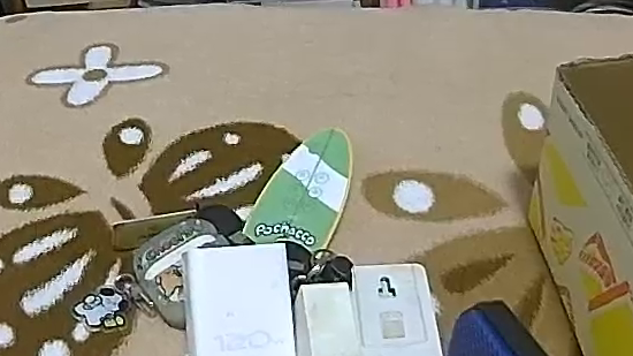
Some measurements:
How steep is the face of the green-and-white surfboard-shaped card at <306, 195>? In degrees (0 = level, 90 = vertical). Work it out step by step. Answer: Normal (right, down, forward): (-0.15, -0.68, -0.72)
Up: (0.03, -0.75, -0.66)
Result: 11°
